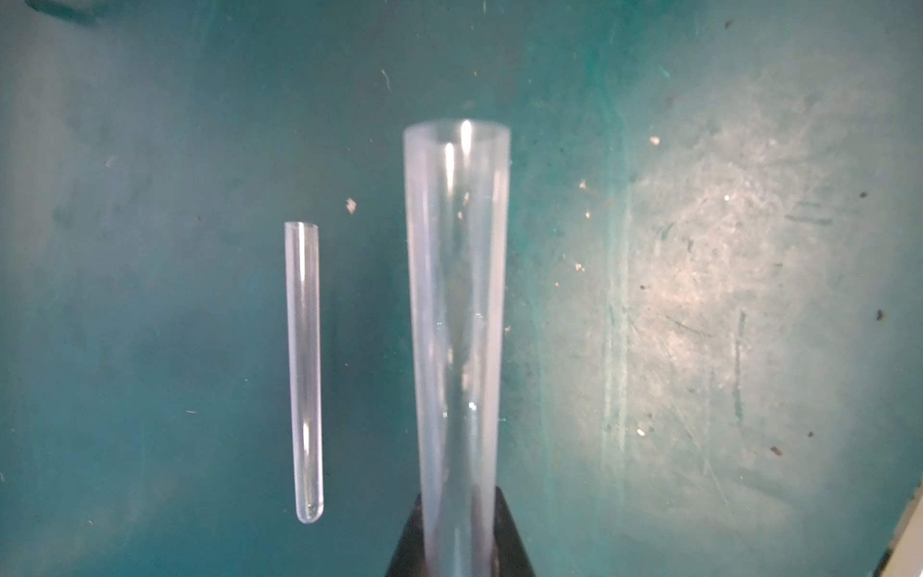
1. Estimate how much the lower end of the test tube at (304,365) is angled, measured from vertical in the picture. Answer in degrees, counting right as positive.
2
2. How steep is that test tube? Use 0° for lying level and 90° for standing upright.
0°
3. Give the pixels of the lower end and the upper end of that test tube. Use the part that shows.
(310,523) and (300,222)
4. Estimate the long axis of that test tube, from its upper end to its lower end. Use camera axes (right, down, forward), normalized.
(-0.01, 1.00, 0.03)
